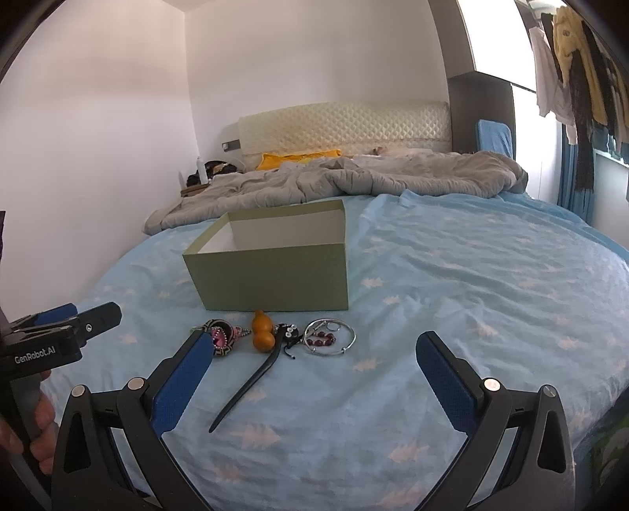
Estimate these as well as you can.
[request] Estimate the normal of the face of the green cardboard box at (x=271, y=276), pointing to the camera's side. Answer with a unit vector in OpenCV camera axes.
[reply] x=-0.10, y=0.49, z=-0.87
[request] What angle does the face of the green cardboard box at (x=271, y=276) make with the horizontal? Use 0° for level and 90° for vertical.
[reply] 89°
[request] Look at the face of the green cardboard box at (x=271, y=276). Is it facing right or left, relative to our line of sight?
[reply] Left
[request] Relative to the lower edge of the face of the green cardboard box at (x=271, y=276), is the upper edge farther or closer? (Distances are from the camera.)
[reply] Closer
